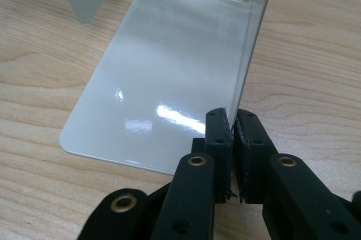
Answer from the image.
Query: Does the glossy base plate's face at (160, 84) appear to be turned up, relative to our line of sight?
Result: Yes
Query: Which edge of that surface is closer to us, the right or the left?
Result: Right
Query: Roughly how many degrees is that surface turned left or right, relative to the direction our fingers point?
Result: Right by 2 degrees
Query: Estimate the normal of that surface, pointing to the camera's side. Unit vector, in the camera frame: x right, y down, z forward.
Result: [-0.10, -0.44, -0.89]
